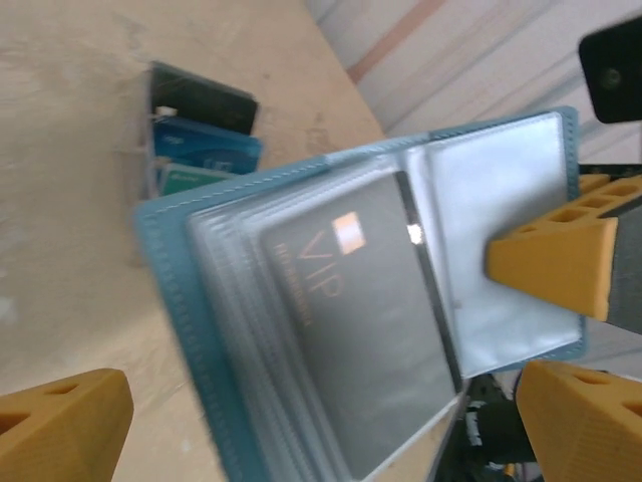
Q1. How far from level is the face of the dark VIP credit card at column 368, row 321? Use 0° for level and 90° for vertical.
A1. 31 degrees

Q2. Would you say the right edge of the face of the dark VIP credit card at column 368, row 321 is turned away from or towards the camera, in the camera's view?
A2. away

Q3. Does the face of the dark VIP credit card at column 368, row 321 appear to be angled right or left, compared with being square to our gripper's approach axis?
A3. right

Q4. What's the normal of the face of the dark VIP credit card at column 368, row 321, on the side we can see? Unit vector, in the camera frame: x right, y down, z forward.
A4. [0.47, 0.01, -0.88]

